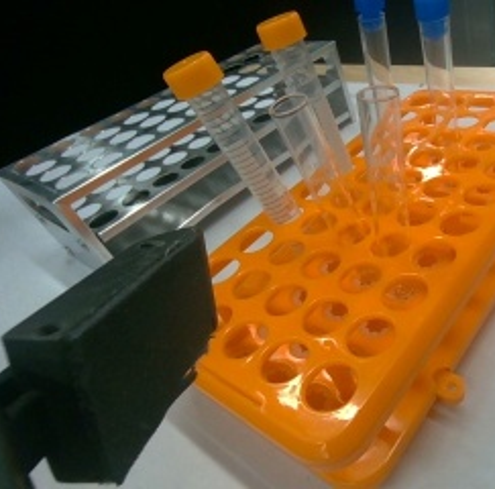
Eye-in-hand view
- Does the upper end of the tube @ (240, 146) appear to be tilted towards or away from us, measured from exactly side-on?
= towards
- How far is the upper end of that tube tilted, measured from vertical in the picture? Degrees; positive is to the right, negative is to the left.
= -33
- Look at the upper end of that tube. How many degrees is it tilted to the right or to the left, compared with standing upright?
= left by 7 degrees
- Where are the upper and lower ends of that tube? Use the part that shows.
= (184, 59) and (289, 221)
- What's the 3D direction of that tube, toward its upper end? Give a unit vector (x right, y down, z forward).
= (-0.50, -0.68, -0.53)
